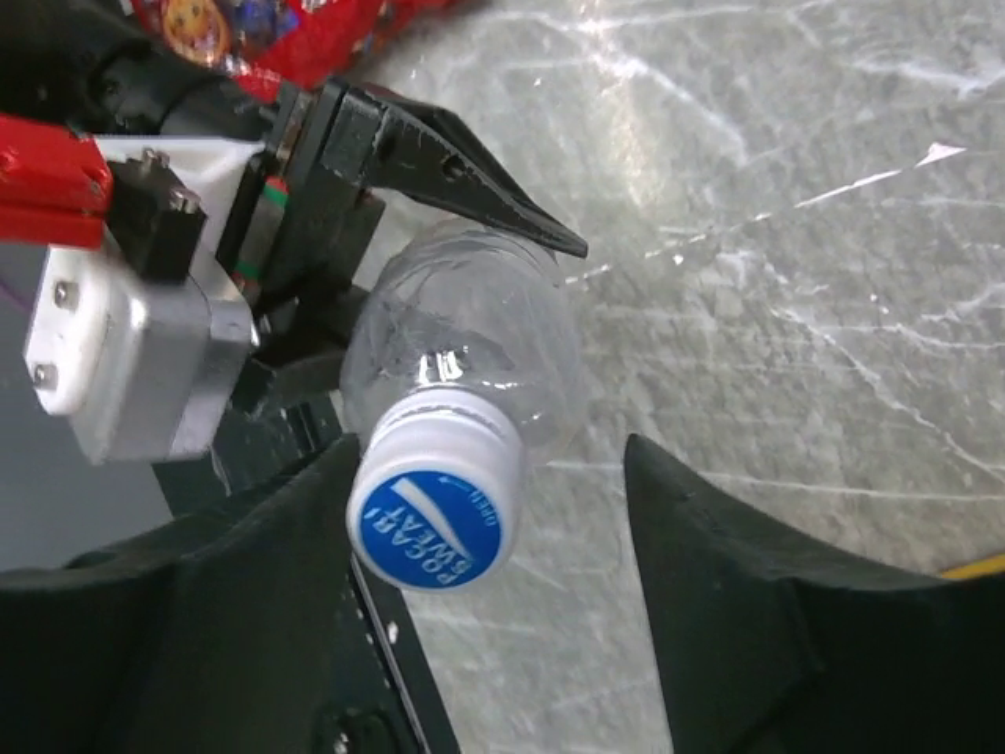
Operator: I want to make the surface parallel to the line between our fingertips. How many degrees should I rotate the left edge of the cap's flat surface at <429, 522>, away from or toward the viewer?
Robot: turn it 1 deg toward the viewer
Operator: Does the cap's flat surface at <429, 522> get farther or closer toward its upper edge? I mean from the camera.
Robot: closer
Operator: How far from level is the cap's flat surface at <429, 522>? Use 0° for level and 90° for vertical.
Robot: 14 deg
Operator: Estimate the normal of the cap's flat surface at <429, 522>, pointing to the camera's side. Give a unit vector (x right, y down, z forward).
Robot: [-0.05, 0.36, -0.93]
